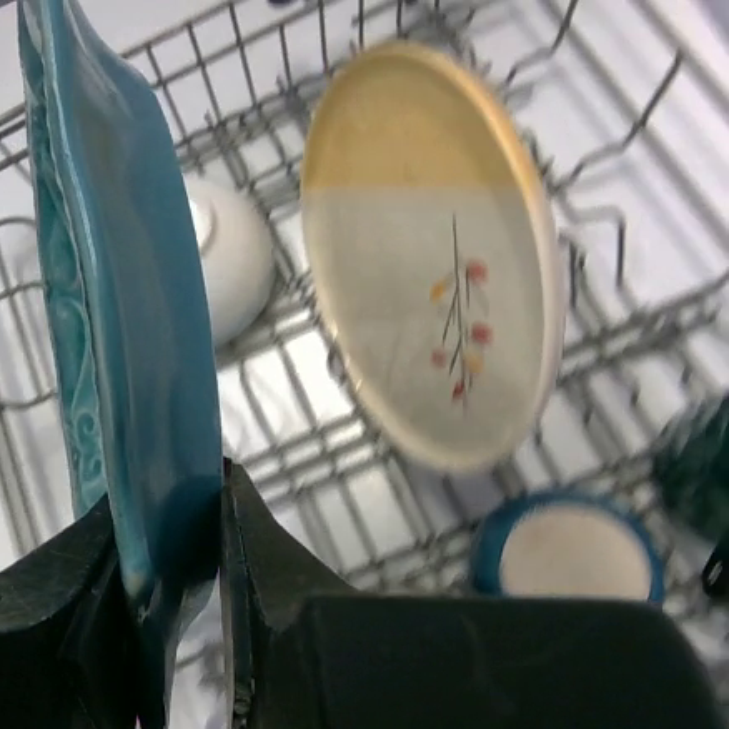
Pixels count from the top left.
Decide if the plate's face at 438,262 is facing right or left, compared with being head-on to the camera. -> Left
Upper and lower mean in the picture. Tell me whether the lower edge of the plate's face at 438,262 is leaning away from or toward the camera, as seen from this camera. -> Away
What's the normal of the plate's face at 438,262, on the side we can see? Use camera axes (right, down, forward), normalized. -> (-0.86, 0.28, -0.42)
